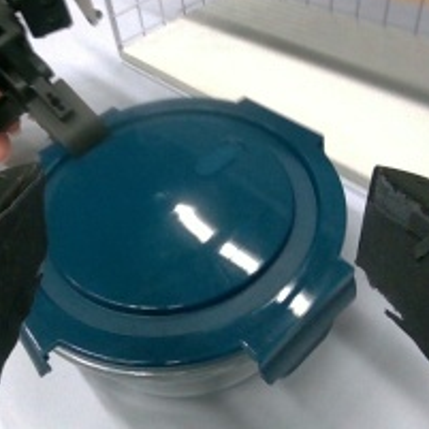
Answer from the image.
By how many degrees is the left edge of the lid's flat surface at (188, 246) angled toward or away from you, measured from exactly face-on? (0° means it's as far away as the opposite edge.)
away by 7 deg
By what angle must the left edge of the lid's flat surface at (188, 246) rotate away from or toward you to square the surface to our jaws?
turn it toward me by 9 deg
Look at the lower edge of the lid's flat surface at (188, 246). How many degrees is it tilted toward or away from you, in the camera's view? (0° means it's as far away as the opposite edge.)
toward by 36 deg
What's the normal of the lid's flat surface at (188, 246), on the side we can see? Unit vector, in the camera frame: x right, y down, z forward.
x=-0.06, y=-0.64, z=-0.77
